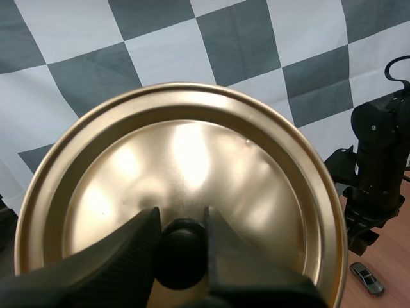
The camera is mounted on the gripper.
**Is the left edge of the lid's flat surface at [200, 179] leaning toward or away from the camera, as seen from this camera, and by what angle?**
Away from the camera by 1°.

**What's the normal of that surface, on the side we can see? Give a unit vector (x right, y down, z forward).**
x=-0.01, y=-0.13, z=-0.99

